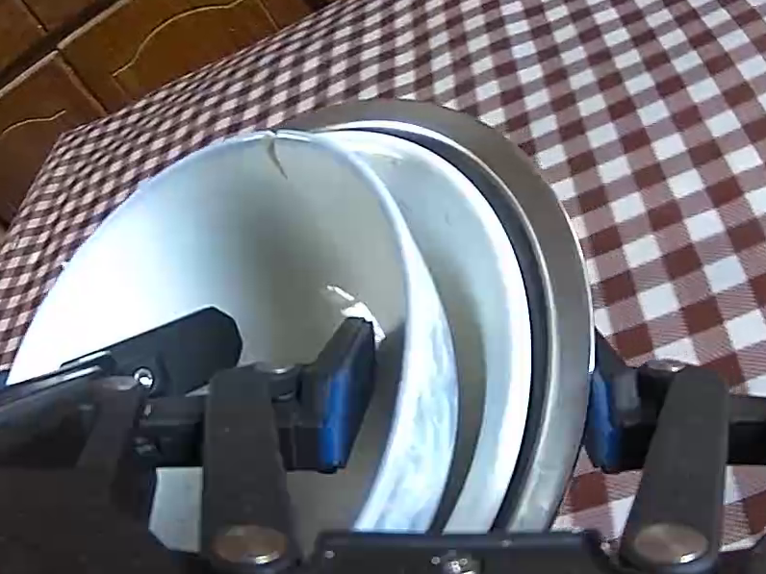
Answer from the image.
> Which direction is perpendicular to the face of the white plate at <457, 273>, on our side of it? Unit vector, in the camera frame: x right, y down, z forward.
(-0.67, -0.25, -0.70)
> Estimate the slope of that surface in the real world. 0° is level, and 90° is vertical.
21 degrees
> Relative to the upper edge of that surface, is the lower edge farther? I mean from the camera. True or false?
false
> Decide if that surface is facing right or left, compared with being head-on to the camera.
left
